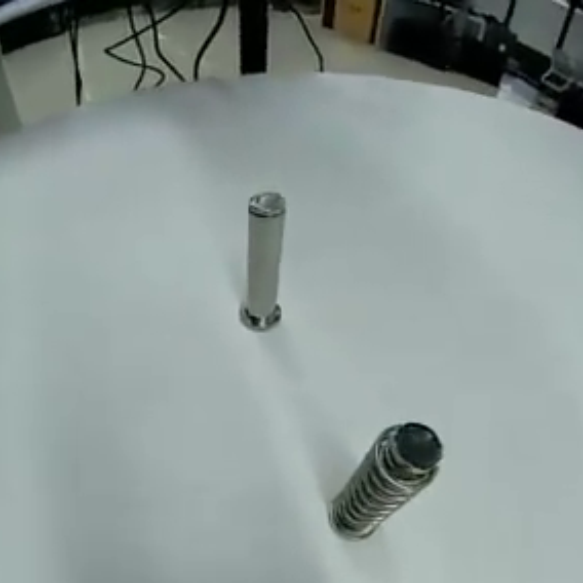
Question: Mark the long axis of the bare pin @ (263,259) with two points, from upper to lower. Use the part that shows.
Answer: (268,191) and (258,327)

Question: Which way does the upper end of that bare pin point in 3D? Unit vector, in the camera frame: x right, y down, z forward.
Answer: [0.12, -0.67, -0.73]

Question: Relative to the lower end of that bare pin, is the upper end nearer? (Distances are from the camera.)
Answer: Yes

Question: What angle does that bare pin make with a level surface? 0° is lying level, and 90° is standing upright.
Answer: 87 deg

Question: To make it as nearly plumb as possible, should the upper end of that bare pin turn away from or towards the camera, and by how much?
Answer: Turn it away from the camera by 3 deg

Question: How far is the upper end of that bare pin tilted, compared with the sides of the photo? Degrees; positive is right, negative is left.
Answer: 4

